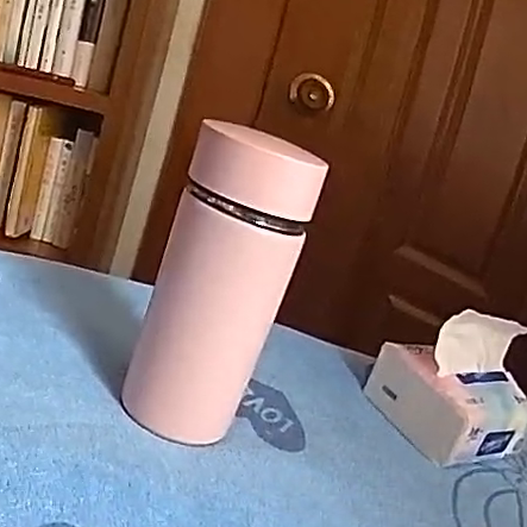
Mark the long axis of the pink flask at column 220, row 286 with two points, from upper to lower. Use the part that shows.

column 264, row 133 and column 168, row 439

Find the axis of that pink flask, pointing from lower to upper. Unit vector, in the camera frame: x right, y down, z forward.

[0.33, -0.91, -0.27]

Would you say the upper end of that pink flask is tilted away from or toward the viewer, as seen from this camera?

Toward

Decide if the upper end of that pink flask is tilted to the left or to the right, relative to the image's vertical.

Right

